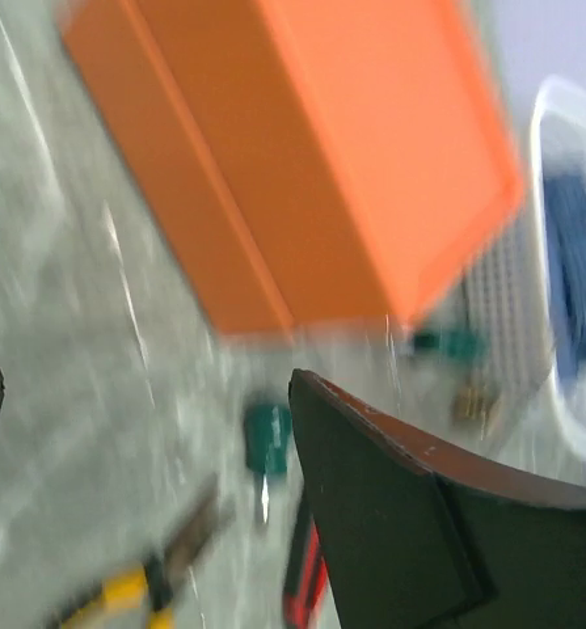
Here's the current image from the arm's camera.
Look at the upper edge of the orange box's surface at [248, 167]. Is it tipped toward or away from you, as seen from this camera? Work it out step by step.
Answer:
Normal (right, down, forward): (-0.56, 0.50, -0.66)
Result: Toward.
